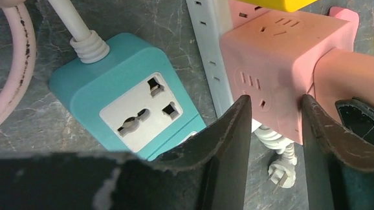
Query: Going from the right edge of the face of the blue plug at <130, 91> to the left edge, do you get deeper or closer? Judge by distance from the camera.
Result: Closer.
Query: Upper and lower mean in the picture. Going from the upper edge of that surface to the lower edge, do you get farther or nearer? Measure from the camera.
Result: Farther.
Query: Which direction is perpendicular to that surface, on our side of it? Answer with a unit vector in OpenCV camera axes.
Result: [0.53, 0.38, -0.76]
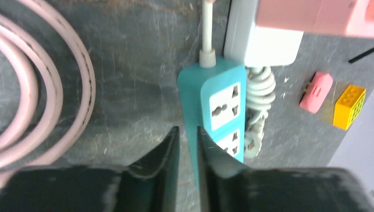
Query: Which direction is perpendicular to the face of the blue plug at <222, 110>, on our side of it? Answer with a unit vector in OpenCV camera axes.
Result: [0.56, 0.38, -0.73]
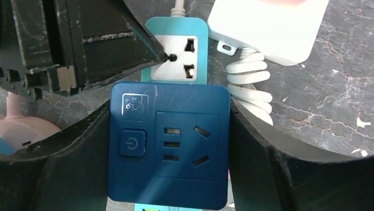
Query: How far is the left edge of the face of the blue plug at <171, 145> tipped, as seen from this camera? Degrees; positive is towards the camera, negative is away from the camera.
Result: -5
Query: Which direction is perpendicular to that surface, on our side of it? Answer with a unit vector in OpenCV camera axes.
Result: [-0.02, 0.06, -1.00]
